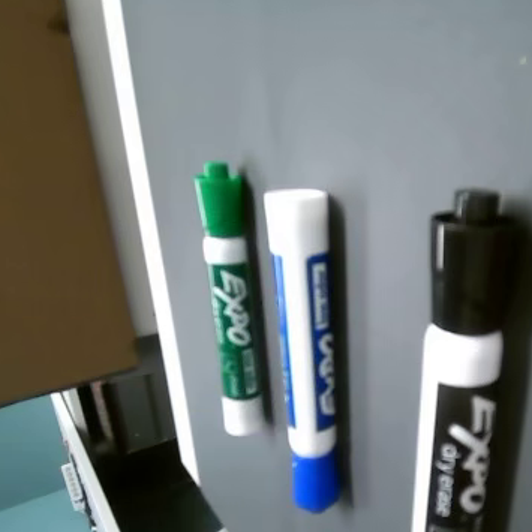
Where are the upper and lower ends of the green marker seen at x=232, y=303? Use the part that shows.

x=216, y=162 and x=247, y=434

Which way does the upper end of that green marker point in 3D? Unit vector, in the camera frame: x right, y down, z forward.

x=-0.06, y=-0.96, z=-0.26

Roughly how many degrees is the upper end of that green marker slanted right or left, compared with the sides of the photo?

7 deg left

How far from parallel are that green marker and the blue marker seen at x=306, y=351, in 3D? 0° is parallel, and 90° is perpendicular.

1 deg

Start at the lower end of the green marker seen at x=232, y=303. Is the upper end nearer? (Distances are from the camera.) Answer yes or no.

yes

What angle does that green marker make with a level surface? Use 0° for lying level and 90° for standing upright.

1 deg

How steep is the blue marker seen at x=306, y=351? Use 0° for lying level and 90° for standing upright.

1 deg

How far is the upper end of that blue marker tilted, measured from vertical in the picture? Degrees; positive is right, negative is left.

-3

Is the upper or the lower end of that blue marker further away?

lower

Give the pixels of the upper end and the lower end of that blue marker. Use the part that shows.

x=296, y=189 and x=316, y=512

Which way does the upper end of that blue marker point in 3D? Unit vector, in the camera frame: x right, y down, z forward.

x=-0.07, y=-0.97, z=-0.25

